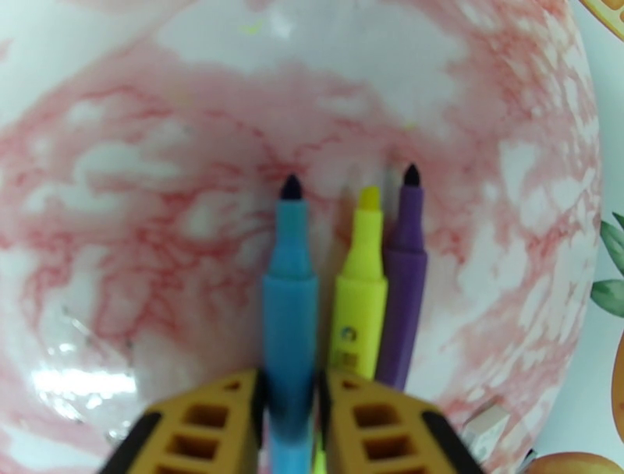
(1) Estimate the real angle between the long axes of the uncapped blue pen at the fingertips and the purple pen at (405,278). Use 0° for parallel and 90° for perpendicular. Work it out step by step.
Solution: Ends: upper (290,175); lower (289,473)
Axis, lower to upper (right, down, forward): (0.01, -0.99, -0.11)
Other ends: upper (410,164); lower (389,389)
Other axis, lower to upper: (0.05, -1.00, -0.05)
Result: 4 deg
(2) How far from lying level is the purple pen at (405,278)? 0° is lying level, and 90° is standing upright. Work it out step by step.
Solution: Ends: upper (410,164); lower (389,389)
Axis, lower to upper (right, down, forward): (0.05, -1.00, -0.05)
Up: (0.35, 0.17, -0.92)
Result: 6 deg
